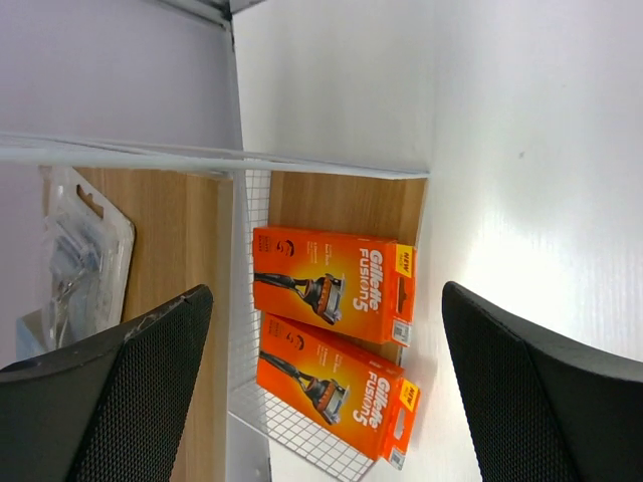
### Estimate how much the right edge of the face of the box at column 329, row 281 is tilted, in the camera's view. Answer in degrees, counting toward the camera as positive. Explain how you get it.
Normal (right, down, forward): (-0.58, 0.13, -0.81)
Result: 35

